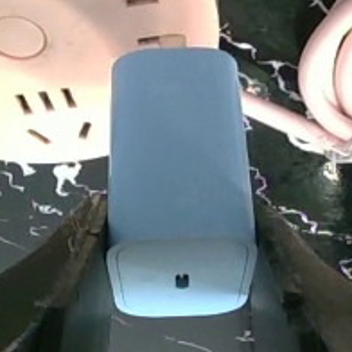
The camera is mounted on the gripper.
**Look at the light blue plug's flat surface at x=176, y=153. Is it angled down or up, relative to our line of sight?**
Up.

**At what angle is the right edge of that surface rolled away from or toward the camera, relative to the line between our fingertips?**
1° toward the camera.

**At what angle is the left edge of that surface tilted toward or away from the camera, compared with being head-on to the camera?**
2° away from the camera.

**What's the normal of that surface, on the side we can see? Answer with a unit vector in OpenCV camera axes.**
x=-0.04, y=-0.46, z=-0.89

